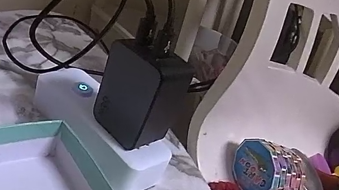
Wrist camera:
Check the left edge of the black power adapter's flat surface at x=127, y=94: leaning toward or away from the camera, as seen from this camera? Away.
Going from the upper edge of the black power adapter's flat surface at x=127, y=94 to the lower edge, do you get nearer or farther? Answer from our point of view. Farther.
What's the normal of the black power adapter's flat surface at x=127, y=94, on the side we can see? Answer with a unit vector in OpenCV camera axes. [-0.54, 0.18, -0.82]
